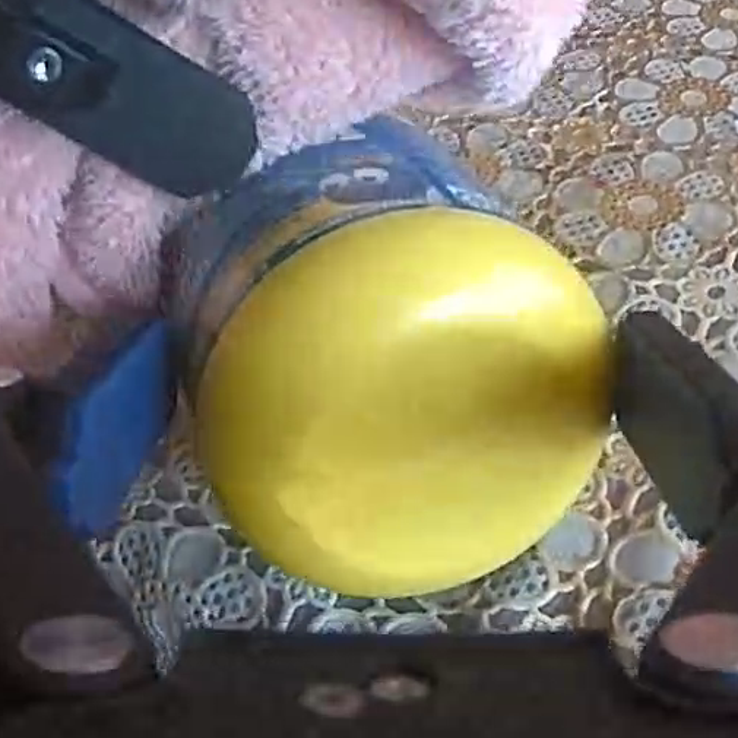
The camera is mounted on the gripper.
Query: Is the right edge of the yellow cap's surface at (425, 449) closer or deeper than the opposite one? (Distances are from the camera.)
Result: Deeper
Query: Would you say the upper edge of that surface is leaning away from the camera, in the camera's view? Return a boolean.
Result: False
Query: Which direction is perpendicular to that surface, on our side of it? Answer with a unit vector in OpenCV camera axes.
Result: x=0.21, y=0.44, z=-0.87
